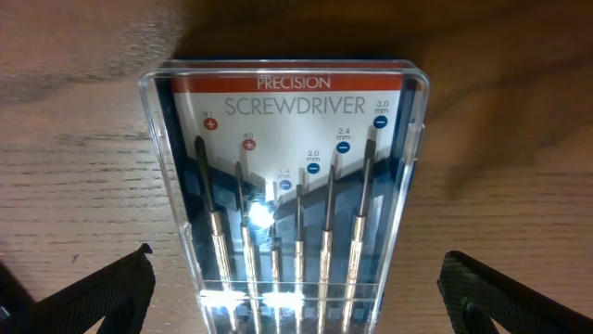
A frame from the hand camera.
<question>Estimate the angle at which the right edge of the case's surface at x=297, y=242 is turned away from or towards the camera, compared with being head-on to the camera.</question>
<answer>0°</answer>
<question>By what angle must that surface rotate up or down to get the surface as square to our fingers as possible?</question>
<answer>turn it up by 3°</answer>
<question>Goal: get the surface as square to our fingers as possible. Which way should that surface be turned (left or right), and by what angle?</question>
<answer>0°</answer>
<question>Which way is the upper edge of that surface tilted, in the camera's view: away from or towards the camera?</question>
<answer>towards the camera</answer>
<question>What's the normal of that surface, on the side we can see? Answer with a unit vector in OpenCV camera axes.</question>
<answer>x=0.00, y=0.47, z=-0.88</answer>
